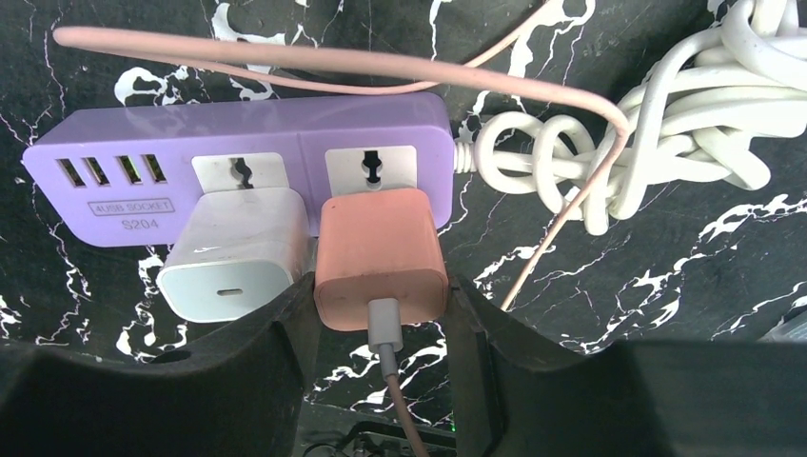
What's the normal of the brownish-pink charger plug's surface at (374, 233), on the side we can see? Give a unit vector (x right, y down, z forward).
x=-0.05, y=-0.71, z=-0.70
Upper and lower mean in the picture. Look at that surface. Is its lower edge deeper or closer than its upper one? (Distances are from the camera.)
closer
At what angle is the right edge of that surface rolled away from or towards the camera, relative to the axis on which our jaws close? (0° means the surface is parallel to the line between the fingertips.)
towards the camera by 3 degrees
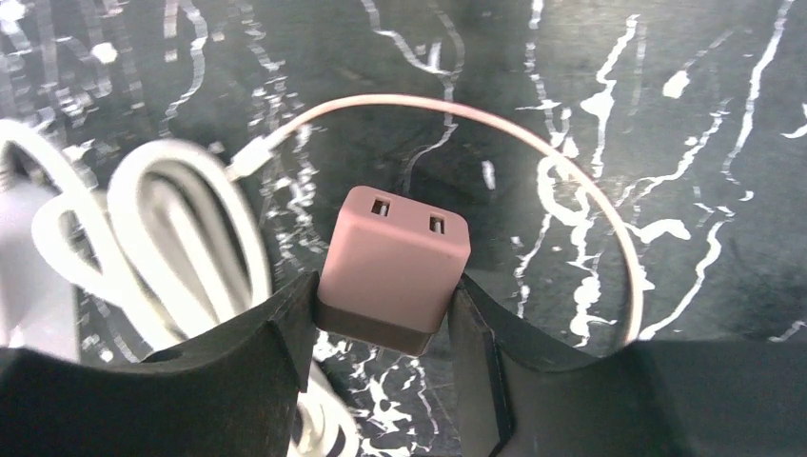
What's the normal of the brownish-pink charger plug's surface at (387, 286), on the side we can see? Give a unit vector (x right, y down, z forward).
x=-0.03, y=0.42, z=-0.90
